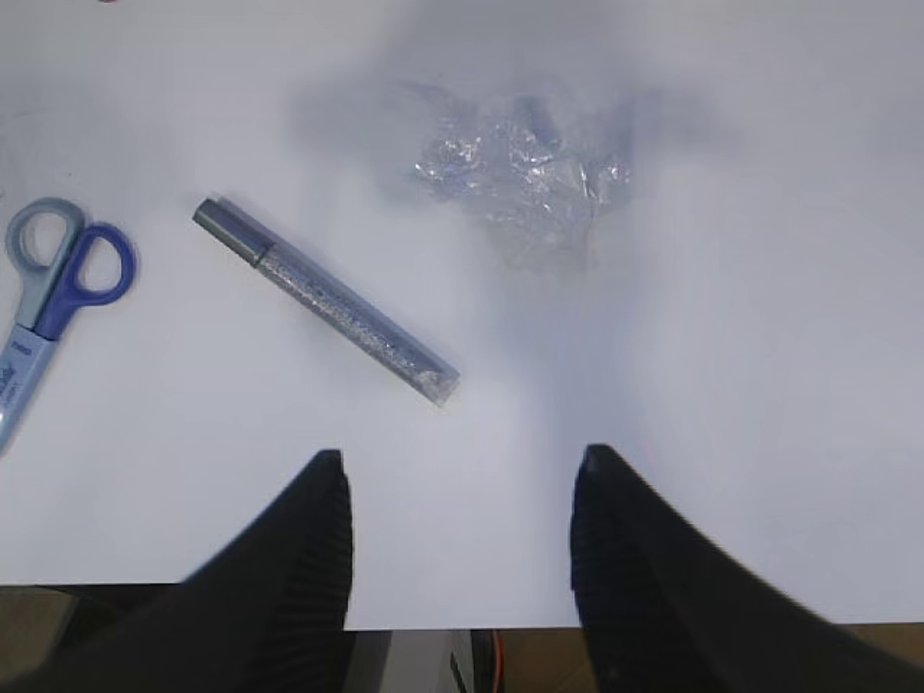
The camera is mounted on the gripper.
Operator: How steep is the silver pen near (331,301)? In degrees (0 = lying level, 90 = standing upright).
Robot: 1°
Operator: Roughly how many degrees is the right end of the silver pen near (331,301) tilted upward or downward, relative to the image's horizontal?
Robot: 37° down
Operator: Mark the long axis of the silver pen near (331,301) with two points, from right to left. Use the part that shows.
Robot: (452,391) and (200,204)
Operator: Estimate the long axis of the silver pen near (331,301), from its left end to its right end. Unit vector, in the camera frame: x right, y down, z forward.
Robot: (0.79, 0.60, 0.11)
